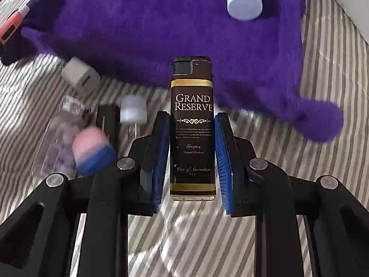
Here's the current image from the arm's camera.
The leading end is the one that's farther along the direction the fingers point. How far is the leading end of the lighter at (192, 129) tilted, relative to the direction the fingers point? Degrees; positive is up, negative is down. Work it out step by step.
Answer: Ends: upper (191, 56); lower (194, 200)
Axis, lower to upper (right, down, forward): x=-0.01, y=-1.00, z=0.06
Fingers: x=0.03, y=-0.56, z=0.83
Result: 53
